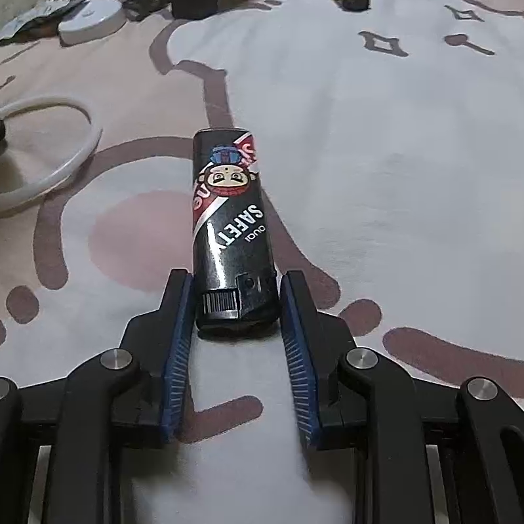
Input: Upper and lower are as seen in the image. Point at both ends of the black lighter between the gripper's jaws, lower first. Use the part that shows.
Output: x=238, y=338 and x=228, y=127
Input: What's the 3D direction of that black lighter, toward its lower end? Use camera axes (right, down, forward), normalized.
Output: [0.08, 0.84, -0.53]
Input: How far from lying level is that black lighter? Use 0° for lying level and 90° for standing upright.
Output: 1°
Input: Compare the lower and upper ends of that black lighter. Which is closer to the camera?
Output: lower
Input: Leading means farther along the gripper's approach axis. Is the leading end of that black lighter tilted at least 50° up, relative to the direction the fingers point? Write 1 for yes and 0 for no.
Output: 0
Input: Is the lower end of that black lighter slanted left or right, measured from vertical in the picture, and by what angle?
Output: right by 3°
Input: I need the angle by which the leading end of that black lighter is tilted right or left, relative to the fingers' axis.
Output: left by 3°
